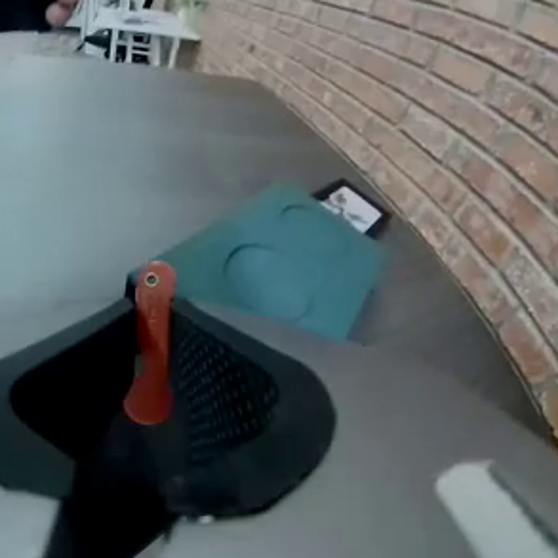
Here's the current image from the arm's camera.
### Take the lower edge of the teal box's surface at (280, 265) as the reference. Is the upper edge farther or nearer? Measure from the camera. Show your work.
Normal (right, down, forward): (0.43, -0.53, -0.73)
Result: Farther

